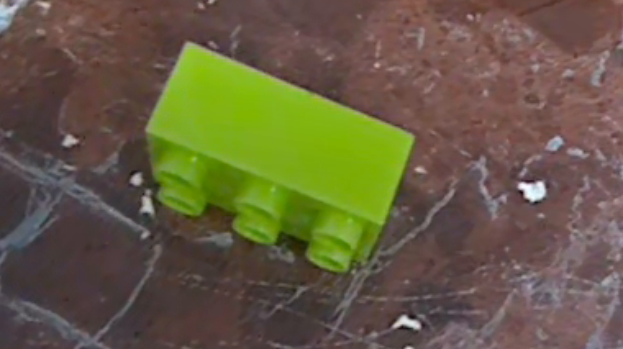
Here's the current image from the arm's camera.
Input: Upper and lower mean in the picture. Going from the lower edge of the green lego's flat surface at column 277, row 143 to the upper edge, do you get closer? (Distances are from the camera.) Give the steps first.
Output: Normal (right, down, forward): (0.07, -0.30, -0.95)
Result: No.
